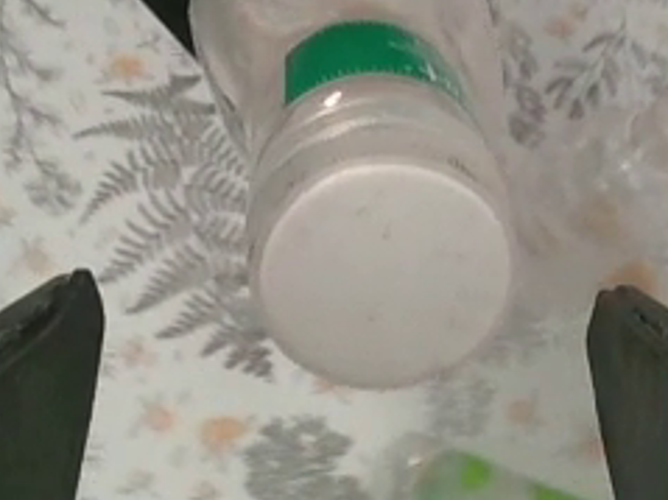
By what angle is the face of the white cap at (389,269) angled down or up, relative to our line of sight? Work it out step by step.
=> Normal (right, down, forward): x=0.10, y=0.43, z=-0.90
Result: 27 degrees down
